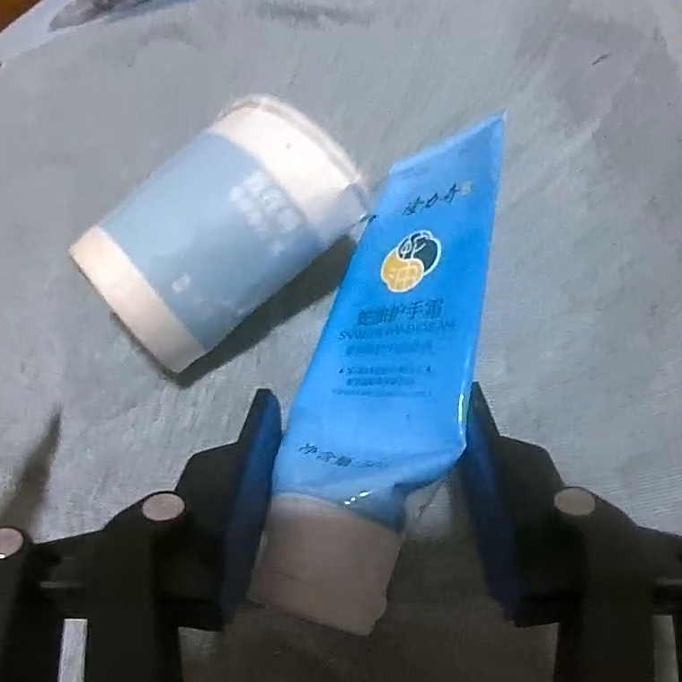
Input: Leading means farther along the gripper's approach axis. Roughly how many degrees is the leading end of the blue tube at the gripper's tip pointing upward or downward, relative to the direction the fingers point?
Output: Upward by 39°
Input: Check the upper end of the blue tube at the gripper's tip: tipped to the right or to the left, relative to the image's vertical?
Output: To the right
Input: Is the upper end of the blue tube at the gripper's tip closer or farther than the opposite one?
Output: Farther
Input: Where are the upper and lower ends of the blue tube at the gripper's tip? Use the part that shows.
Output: x=468, y=103 and x=304, y=617
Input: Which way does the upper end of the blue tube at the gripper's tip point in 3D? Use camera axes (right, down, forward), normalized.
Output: (0.32, -0.85, 0.43)
